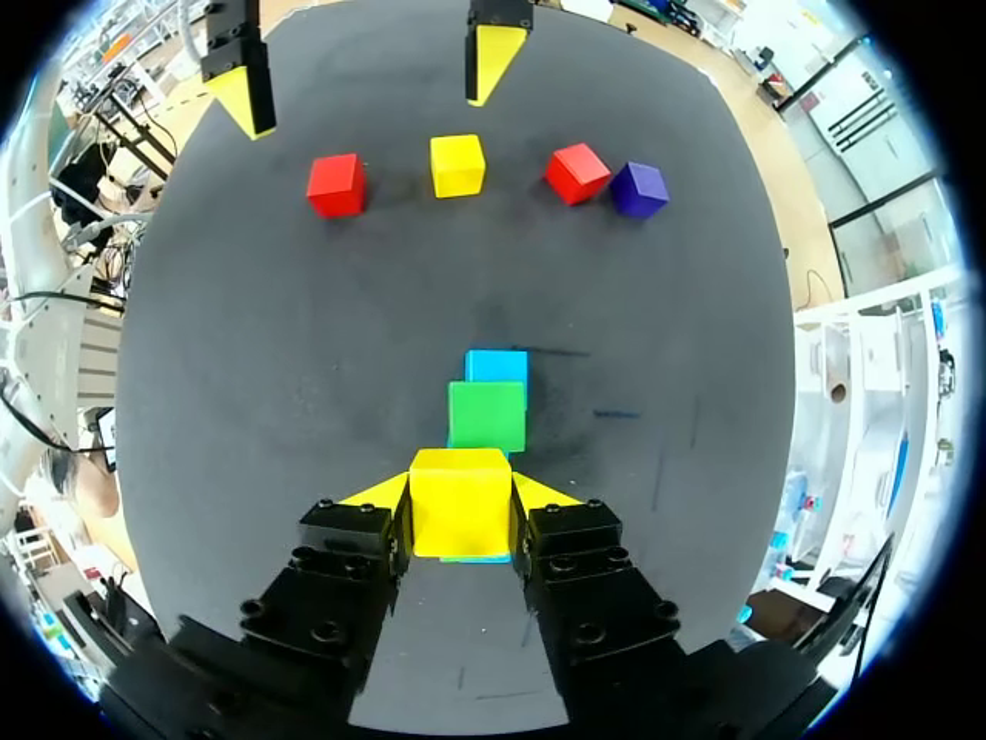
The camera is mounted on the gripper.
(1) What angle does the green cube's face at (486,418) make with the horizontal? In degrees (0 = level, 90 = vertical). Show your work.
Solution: Normal (right, down, forward): [0.13, -0.06, -0.99]
Up: [0.16, -0.05, -0.99]
Result: 2°
